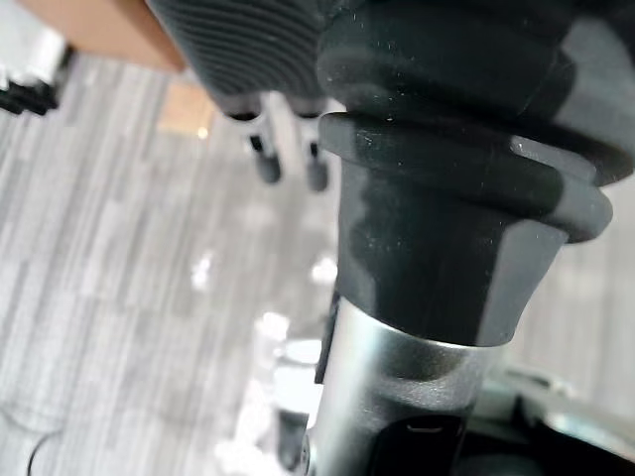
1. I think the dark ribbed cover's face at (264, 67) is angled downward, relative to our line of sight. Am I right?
yes
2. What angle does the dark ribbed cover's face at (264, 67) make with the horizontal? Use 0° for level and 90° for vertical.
88°
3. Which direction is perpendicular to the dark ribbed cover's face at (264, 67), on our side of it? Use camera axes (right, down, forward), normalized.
(-0.07, 0.99, -0.14)
